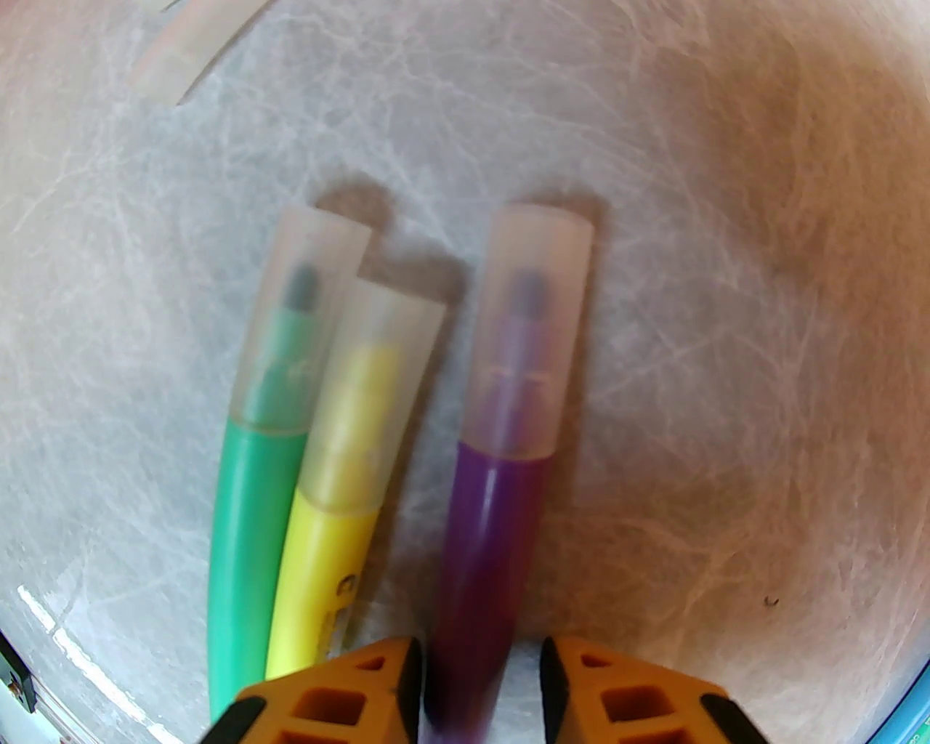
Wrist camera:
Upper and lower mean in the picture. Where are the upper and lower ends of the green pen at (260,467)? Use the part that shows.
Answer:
(326,212) and (236,723)
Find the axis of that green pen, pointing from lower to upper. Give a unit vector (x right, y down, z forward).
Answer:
(0.31, -0.94, -0.13)
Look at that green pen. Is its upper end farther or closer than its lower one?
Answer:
Closer
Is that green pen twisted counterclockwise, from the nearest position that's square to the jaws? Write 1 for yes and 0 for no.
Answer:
0
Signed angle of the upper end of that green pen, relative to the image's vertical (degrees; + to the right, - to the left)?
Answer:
10
